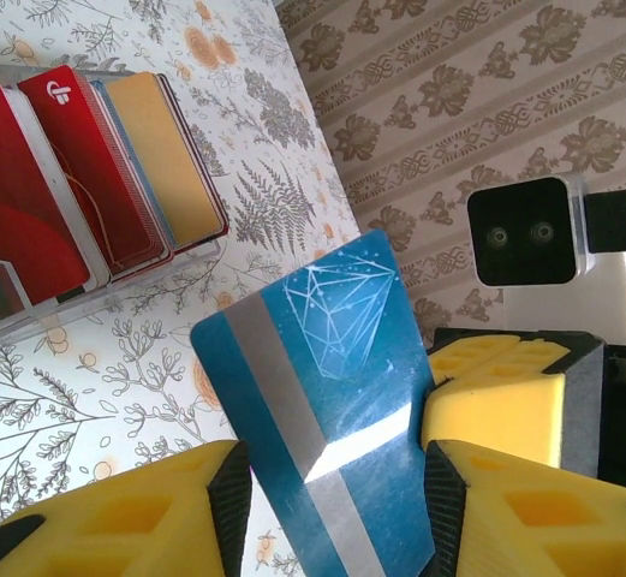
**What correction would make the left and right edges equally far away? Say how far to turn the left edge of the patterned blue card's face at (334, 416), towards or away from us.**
Turn it 34° away from us.

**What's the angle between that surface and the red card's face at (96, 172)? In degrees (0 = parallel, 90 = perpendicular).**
27°.

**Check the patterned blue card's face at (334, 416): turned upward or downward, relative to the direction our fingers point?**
Up.

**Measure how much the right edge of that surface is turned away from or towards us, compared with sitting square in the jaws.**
34° away.

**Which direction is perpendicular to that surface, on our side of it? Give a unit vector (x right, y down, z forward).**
[0.51, -0.01, -0.86]

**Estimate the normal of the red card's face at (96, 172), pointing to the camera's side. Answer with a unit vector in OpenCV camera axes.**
[0.07, 0.06, -1.00]

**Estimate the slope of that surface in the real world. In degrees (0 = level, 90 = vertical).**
59°.

